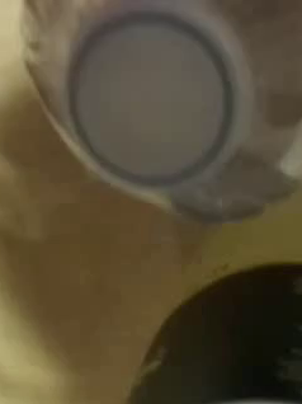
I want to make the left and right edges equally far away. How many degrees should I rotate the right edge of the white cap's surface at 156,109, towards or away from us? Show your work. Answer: Normal (right, down, forward): x=-0.14, y=0.20, z=-0.97
Result: Turn it away from us by 8°
